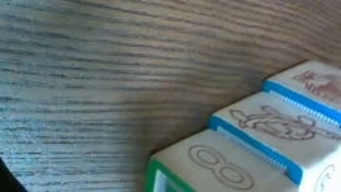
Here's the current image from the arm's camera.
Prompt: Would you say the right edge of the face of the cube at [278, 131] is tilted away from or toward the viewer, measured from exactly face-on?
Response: Away

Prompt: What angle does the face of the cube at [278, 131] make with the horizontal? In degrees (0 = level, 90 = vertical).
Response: 88°

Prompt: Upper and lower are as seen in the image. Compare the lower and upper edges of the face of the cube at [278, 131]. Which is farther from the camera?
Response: Upper

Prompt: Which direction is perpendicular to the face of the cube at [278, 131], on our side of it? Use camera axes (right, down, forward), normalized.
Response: (0.09, -0.82, -0.57)

